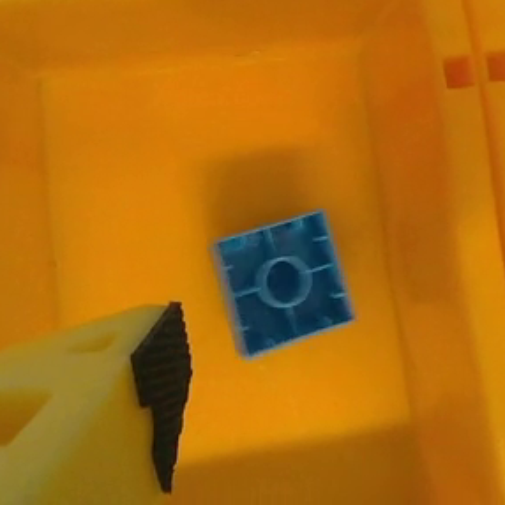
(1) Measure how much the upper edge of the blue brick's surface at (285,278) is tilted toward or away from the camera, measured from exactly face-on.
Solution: 2 degrees toward
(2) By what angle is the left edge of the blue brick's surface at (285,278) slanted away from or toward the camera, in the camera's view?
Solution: 6 degrees toward
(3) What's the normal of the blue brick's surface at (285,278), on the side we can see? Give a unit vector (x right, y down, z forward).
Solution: [0.07, 0.00, -1.00]
